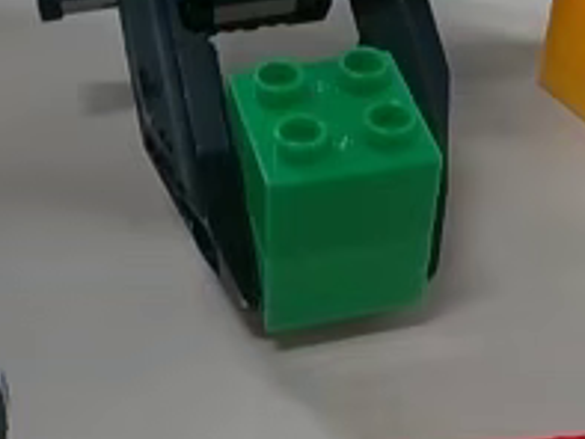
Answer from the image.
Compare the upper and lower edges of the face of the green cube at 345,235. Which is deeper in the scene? The lower edge
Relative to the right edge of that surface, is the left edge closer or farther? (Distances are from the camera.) Closer
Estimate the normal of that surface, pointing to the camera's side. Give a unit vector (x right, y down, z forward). (0.22, 0.66, -0.71)
